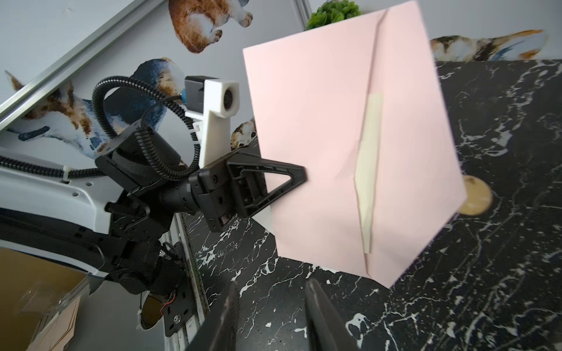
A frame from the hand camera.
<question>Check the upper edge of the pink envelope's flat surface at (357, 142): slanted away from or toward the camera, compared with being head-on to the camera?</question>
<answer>toward the camera</answer>
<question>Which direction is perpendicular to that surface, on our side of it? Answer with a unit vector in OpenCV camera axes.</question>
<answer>(-0.37, 0.35, -0.86)</answer>
